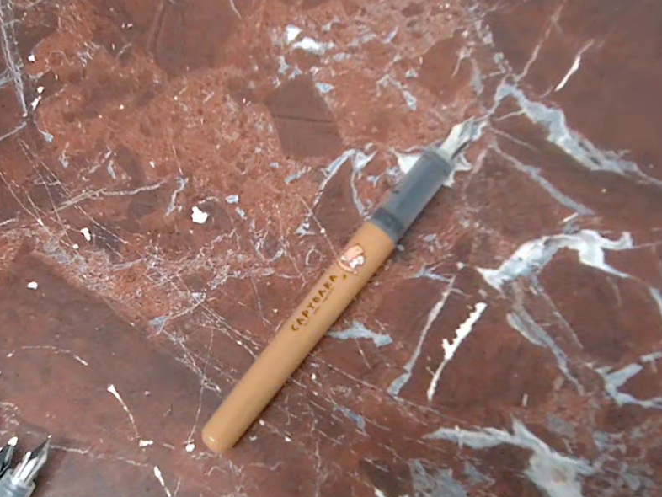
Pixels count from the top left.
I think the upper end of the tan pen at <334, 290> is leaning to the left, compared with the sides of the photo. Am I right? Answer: No.
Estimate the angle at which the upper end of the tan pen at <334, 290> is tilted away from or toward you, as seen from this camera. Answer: Away from me by 12 degrees.
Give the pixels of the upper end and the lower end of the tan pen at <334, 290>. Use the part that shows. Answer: <471, 119> and <208, 448>
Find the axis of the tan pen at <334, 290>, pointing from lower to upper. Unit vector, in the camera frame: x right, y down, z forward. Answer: x=0.63, y=-0.74, z=0.23
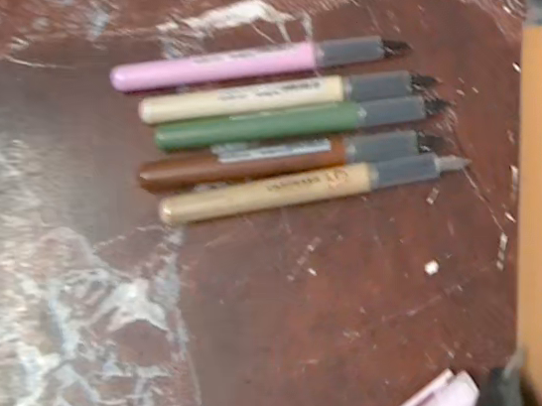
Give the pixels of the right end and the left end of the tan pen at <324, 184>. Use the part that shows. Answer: <466, 160> and <160, 212>
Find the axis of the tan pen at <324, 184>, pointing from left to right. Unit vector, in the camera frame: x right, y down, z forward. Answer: x=0.99, y=-0.12, z=-0.06
